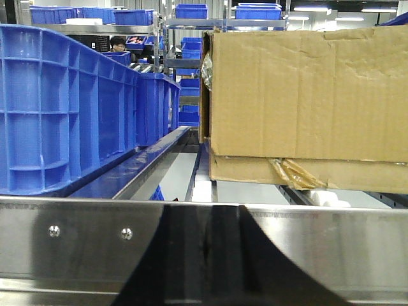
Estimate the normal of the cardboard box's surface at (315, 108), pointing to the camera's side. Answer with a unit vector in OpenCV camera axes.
[-0.16, 0.12, -0.98]
